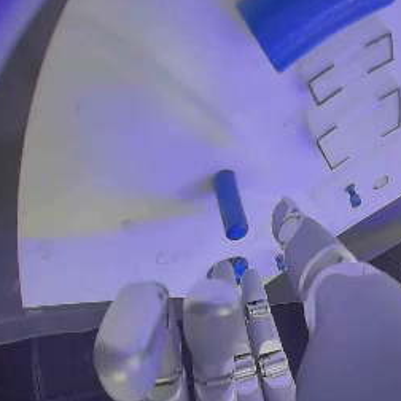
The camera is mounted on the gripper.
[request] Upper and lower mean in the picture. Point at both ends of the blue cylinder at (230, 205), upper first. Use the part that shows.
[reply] (221, 171) and (239, 238)
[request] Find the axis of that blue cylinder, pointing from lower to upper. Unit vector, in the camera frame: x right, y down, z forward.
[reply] [-0.20, -0.76, 0.62]
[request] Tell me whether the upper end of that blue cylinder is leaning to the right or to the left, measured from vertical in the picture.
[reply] to the left
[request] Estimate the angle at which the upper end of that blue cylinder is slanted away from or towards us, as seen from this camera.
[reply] away from us by 36 deg
